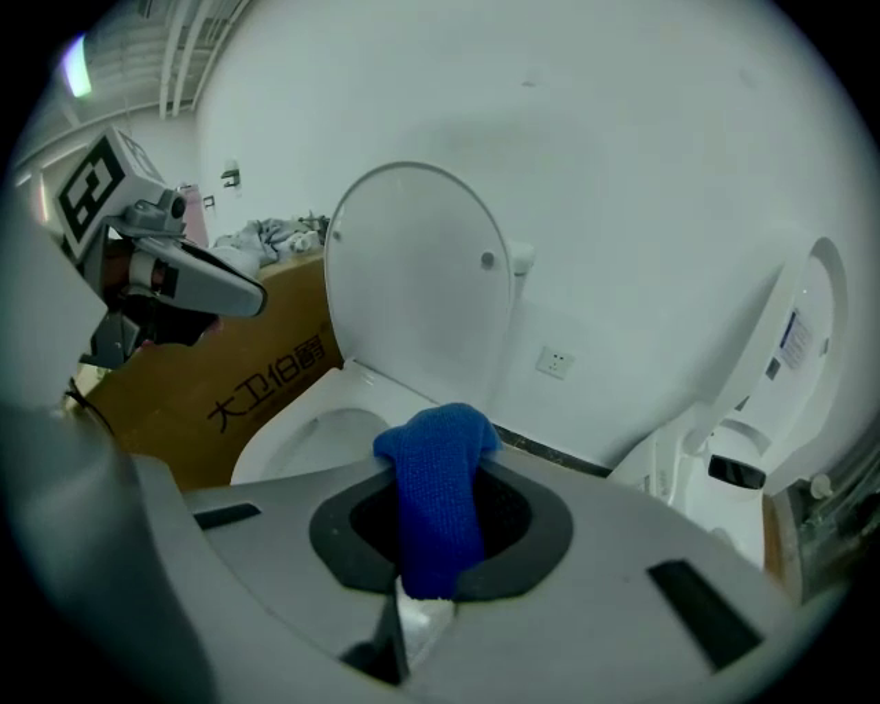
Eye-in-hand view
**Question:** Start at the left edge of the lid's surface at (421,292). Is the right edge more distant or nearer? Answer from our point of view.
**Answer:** nearer

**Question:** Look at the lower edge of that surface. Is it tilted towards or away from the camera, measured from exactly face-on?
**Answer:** away from the camera

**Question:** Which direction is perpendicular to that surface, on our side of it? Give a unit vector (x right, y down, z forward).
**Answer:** [-0.49, 0.48, -0.73]

